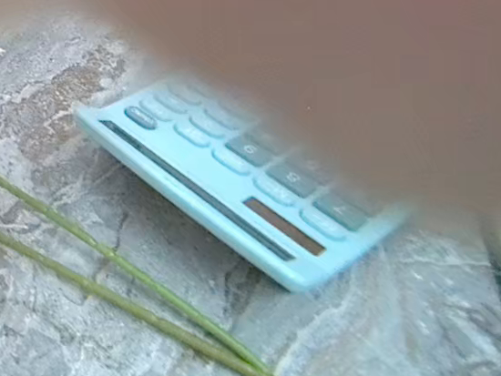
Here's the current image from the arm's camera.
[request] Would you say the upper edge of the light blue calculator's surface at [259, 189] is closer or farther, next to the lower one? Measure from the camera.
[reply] farther
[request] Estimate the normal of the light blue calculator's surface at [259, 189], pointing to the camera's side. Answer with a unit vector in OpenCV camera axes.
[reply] [0.41, -0.67, -0.61]
